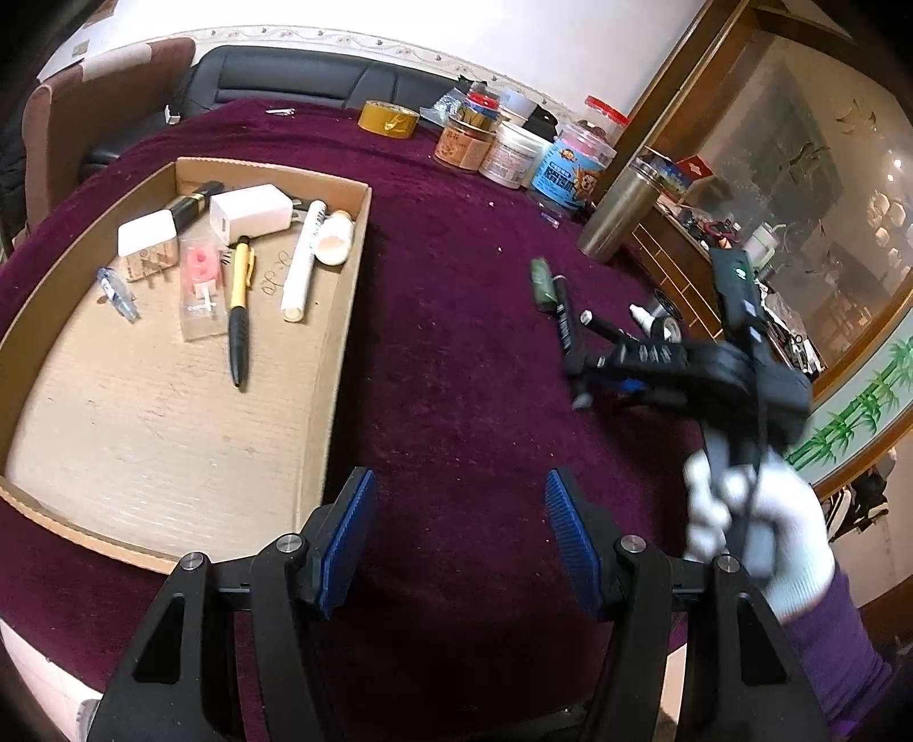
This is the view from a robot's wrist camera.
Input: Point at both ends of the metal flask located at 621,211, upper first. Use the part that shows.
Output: 652,164 and 589,257
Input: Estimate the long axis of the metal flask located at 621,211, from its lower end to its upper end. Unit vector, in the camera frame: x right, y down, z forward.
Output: (0.37, -0.64, -0.67)
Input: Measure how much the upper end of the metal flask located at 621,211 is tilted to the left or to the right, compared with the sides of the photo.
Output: 34° right
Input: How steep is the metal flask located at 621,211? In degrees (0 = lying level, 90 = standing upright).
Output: 87°
